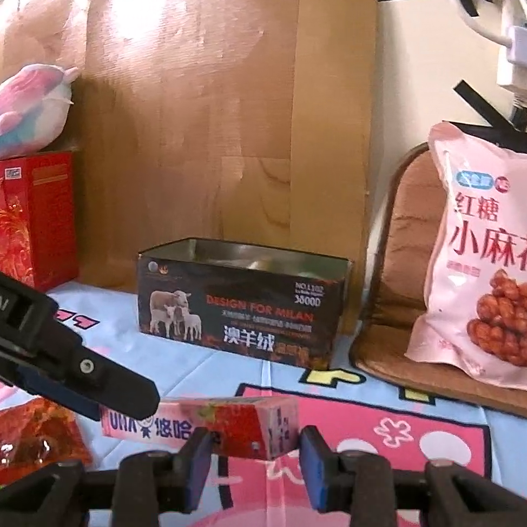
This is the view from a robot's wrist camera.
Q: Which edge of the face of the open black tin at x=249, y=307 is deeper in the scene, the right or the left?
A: Left.
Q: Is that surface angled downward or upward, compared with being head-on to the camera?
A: Down.
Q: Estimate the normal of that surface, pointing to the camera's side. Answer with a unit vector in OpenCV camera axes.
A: [-0.30, 0.16, -0.94]
